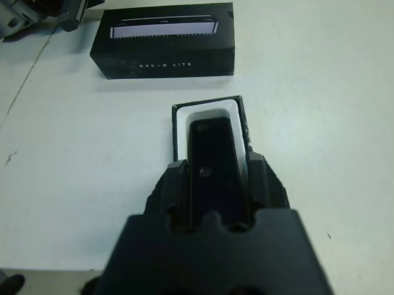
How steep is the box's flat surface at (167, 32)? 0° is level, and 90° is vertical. 4°
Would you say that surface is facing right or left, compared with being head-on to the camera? Left
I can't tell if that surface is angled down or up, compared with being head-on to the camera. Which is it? Up
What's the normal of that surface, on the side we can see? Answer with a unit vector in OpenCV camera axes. [-0.11, -0.36, -0.93]
